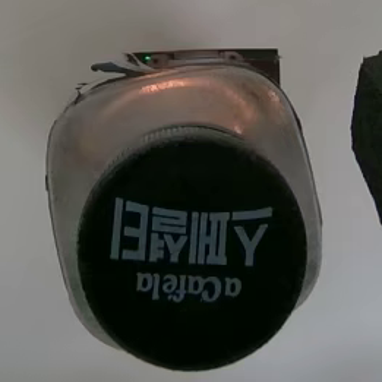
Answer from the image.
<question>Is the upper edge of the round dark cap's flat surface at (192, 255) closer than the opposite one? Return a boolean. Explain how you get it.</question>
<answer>Normal (right, down, forward): (0.01, 0.14, -0.99)
Result: True</answer>
